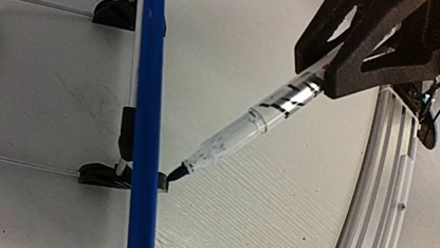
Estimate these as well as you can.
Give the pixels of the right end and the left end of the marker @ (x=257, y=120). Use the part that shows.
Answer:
(x=344, y=58) and (x=167, y=179)
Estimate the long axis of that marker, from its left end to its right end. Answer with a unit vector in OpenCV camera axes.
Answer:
(0.81, -0.52, 0.27)
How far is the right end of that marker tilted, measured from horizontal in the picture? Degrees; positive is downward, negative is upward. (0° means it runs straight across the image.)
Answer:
-34
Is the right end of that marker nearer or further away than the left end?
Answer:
further away
